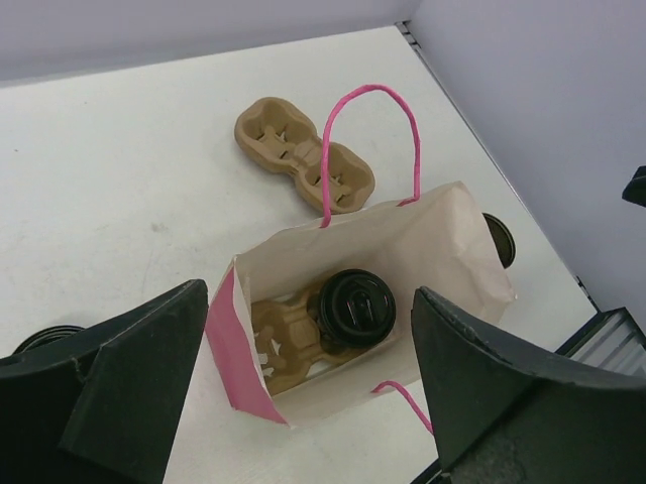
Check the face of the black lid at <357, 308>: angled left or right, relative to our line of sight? right
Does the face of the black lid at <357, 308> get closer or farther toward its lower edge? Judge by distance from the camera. closer
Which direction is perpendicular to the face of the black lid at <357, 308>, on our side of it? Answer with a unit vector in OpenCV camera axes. x=0.15, y=-0.38, z=-0.91
